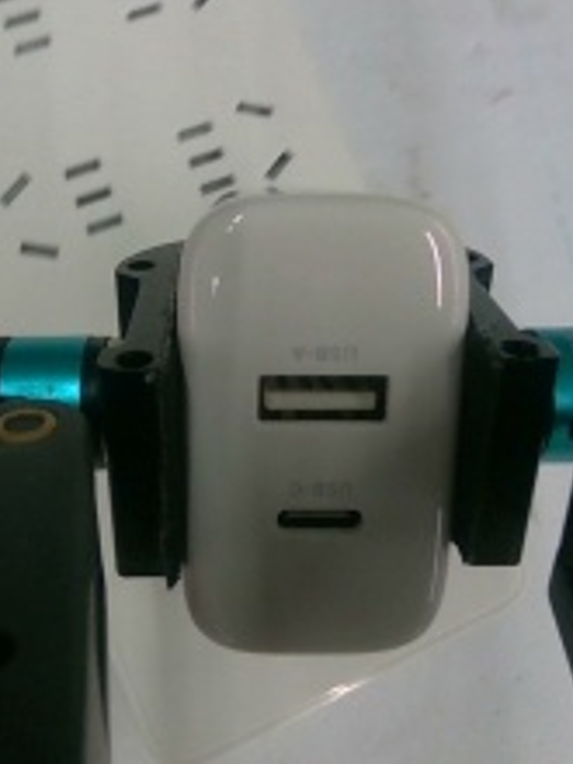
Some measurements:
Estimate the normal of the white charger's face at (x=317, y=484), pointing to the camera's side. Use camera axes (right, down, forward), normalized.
[0.07, 0.26, -0.96]
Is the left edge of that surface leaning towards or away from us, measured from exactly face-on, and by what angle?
Towards by 7 deg.
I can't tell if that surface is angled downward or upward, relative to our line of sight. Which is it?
Down.
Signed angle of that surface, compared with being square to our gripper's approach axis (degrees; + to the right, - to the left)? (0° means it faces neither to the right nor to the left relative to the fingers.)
0
